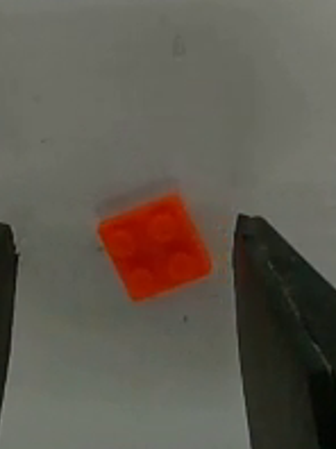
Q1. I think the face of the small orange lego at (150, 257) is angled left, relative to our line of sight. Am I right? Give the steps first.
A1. Normal (right, down, forward): [-0.13, 0.34, -0.93]
Result: yes

